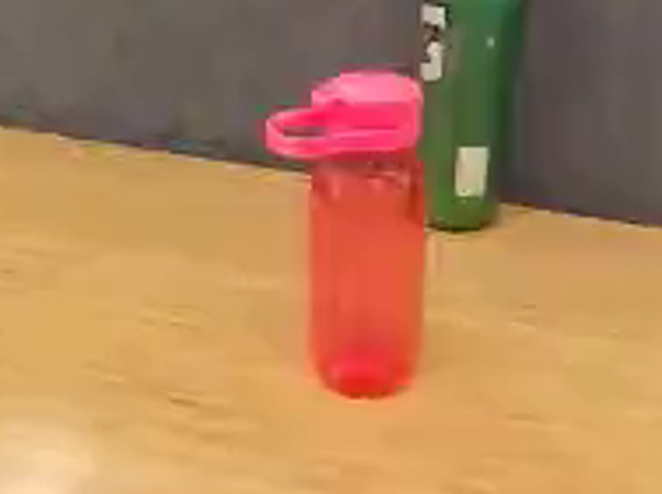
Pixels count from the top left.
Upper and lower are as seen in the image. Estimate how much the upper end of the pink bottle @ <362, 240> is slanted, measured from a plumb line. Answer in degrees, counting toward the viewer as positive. -3
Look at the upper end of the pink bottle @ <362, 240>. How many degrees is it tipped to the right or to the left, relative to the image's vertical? left by 1°
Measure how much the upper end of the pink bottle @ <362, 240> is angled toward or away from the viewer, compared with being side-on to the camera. toward by 23°
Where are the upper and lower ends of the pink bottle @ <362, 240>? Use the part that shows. <358, 71> and <365, 394>
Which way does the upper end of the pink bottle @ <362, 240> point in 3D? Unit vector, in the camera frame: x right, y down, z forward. [-0.04, -0.92, -0.39]
